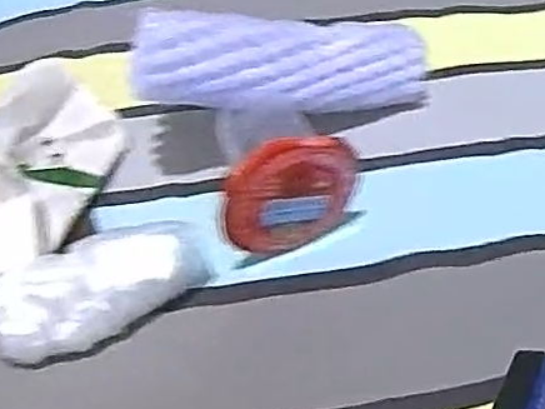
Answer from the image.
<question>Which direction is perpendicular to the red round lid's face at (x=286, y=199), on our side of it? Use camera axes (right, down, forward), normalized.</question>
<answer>x=0.38, y=0.67, z=-0.64</answer>
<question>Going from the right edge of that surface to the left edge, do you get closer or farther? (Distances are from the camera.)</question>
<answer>Closer</answer>
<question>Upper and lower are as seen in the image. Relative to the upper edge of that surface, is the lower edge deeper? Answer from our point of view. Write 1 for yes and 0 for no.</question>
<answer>1</answer>
